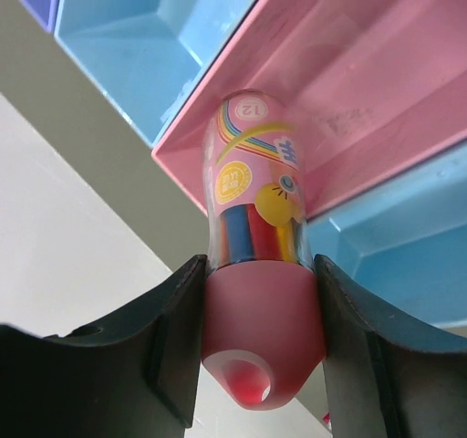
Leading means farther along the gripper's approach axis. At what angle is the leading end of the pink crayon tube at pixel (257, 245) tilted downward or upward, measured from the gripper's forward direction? 9 deg up.
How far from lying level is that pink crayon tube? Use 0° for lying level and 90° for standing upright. 51 deg.
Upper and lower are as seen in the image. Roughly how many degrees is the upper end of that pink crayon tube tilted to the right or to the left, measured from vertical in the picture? 5 deg left.
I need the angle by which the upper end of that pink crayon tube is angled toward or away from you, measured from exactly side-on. 33 deg away.
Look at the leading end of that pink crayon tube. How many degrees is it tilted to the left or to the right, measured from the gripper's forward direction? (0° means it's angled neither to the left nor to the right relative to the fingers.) 5 deg left.
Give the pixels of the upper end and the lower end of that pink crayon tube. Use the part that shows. (244, 91) and (271, 409)
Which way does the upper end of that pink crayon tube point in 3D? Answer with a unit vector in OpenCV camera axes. [-0.04, -0.85, 0.53]
